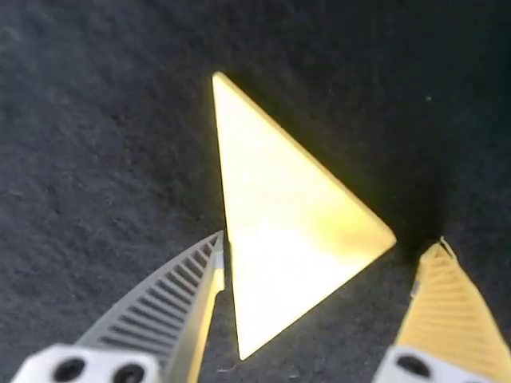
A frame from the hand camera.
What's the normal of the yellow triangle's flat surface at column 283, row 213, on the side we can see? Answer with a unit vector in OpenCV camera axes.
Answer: [-0.11, 0.38, -0.92]
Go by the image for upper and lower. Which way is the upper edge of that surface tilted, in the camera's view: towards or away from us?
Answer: towards
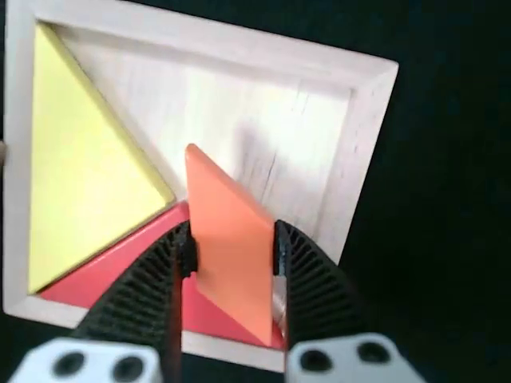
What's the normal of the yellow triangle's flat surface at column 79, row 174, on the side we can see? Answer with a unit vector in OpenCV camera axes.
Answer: [0.00, 0.29, -0.96]
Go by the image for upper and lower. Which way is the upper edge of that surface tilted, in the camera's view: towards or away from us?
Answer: towards
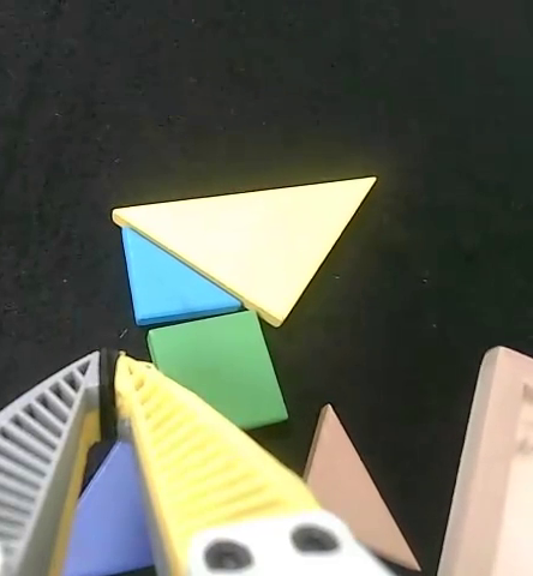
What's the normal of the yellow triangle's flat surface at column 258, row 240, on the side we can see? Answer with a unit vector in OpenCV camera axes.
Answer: [0.25, -0.38, -0.89]
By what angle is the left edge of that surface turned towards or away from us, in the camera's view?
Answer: 16 degrees towards
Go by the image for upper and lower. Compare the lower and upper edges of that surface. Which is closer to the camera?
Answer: lower
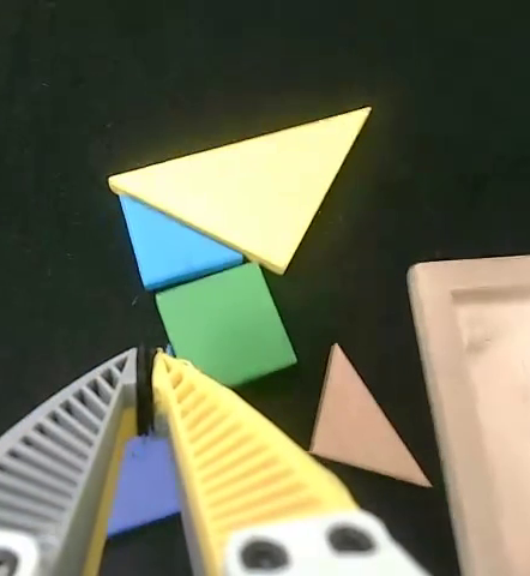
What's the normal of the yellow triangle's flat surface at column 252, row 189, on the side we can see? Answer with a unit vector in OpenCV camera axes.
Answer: [0.13, -0.29, -0.95]
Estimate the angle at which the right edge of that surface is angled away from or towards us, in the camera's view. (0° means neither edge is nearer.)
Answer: 7 degrees away
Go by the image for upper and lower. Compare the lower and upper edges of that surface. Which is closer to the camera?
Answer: lower
